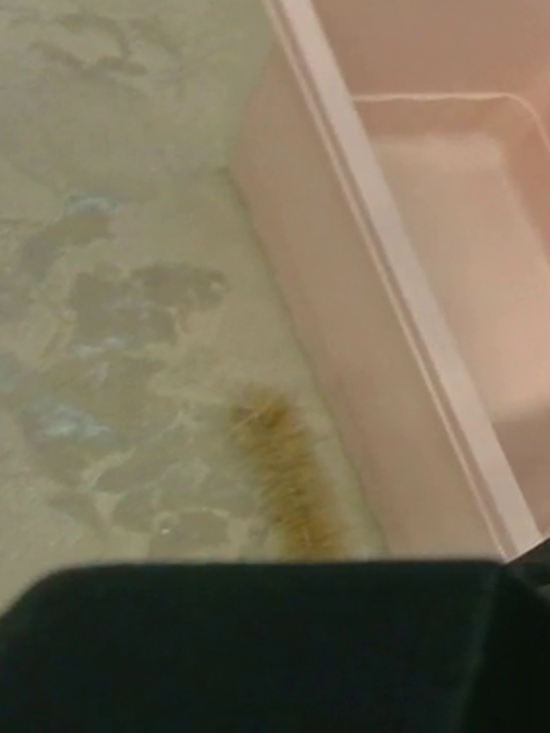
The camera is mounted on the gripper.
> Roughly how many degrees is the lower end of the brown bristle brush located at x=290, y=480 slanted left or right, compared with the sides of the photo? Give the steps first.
Ends: lower x=322, y=565; upper x=258, y=394
Result: Right by 20 degrees
